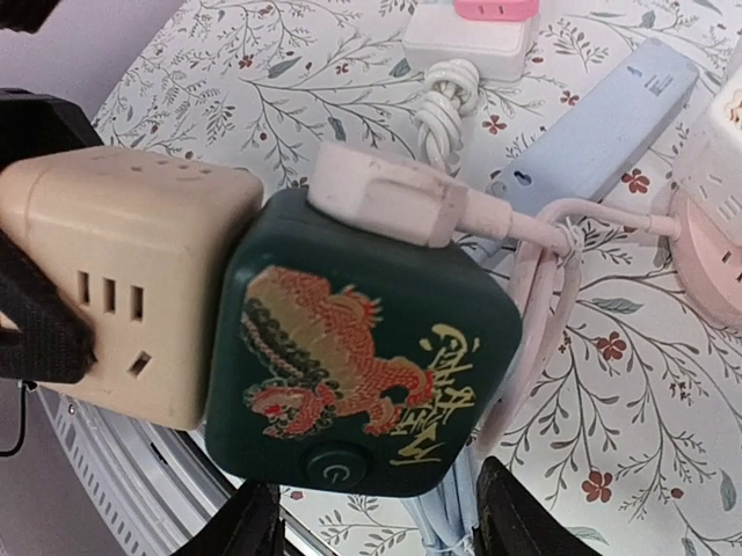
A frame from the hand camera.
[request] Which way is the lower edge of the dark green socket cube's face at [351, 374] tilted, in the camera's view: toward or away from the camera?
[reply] away
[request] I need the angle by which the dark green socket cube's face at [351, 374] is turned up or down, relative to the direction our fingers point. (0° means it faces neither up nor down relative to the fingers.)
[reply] up by 4°
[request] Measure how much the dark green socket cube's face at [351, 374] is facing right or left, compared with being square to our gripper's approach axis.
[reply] right by 7°
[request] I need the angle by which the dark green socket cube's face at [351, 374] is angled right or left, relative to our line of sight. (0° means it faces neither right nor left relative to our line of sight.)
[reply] right by 6°
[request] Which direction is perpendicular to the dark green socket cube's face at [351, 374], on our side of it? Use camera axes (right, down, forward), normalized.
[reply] x=0.13, y=0.35, z=-0.93
